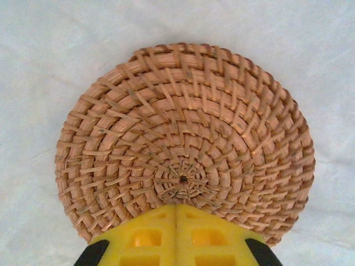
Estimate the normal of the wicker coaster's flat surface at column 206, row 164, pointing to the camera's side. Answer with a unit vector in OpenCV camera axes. (0.02, 0.29, -0.96)
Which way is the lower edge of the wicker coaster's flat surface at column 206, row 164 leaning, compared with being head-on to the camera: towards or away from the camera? away from the camera
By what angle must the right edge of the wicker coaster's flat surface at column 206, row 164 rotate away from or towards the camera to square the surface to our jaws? 0 degrees
